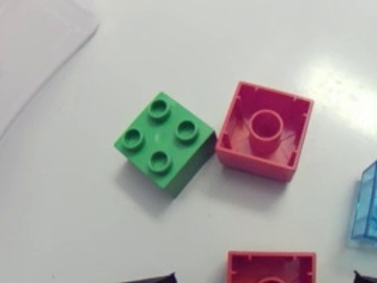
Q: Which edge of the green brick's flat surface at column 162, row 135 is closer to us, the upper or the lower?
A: lower
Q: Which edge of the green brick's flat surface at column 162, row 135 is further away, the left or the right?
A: left
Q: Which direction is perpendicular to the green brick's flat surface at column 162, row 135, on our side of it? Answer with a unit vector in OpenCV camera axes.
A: [-0.19, -0.33, -0.92]
